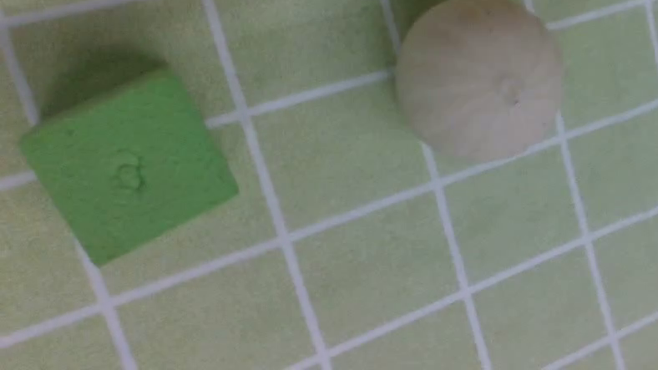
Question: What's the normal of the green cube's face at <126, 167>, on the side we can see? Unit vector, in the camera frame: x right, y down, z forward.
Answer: x=0.16, y=0.16, z=-0.97

